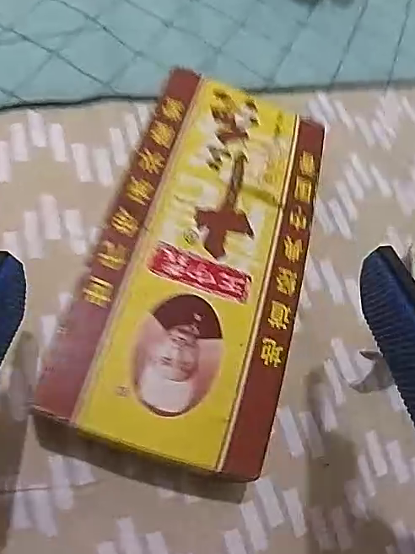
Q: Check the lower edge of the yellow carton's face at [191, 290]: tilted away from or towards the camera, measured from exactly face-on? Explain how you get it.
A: Normal (right, down, forward): [0.26, -0.37, -0.89]
Result: towards the camera
